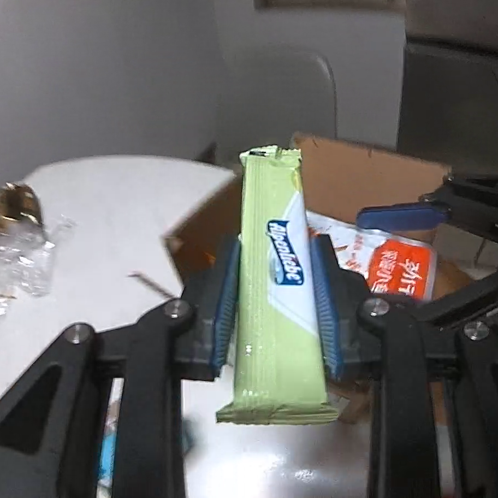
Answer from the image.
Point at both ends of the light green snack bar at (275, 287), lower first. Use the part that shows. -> (280, 426) and (270, 146)
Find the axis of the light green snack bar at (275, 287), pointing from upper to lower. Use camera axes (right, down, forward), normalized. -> [-0.02, 0.84, -0.54]
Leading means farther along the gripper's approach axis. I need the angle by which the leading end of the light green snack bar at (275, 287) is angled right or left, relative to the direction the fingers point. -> 2° left.
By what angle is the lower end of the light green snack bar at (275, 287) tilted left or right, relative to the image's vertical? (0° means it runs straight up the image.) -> 2° right.
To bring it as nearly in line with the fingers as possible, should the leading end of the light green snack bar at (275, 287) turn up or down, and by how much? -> Turn it 26° down.
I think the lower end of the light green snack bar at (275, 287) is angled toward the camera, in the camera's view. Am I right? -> Yes.
